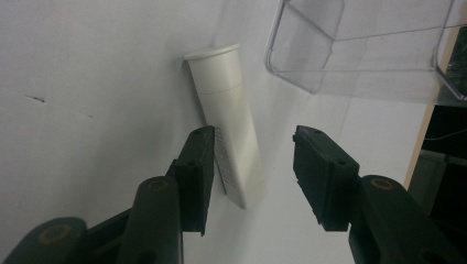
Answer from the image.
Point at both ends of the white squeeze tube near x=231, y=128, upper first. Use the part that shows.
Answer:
x=211, y=48 and x=251, y=207
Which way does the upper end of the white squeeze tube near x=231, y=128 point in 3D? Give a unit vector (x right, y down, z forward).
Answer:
x=-0.22, y=-0.88, z=-0.41
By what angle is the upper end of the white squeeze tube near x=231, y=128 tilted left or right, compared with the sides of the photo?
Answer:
Left by 14°
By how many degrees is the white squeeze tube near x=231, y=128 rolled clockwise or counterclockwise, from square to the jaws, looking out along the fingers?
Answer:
Counterclockwise by 13°
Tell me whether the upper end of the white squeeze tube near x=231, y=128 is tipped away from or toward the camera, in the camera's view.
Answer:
Toward the camera
